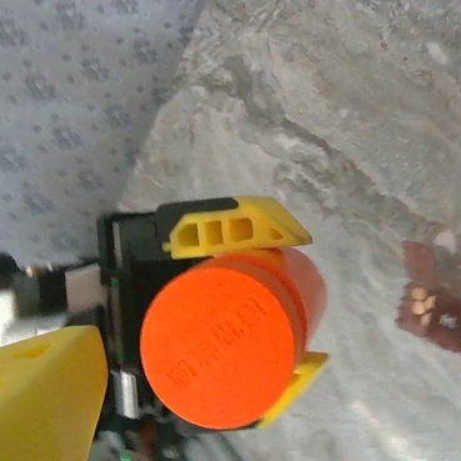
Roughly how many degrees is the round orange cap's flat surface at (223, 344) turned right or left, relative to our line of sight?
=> left by 14 deg
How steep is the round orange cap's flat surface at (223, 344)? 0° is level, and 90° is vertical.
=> 36 deg
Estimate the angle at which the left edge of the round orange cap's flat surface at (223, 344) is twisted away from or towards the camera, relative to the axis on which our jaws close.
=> away by 7 deg
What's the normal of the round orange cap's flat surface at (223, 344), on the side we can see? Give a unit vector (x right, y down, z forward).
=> (-0.23, 0.02, -0.97)
